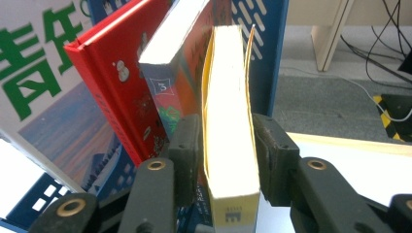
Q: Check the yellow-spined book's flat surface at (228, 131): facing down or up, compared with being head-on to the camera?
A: up
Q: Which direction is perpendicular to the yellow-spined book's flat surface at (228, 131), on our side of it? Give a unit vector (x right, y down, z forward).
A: (-0.08, -0.63, -0.77)
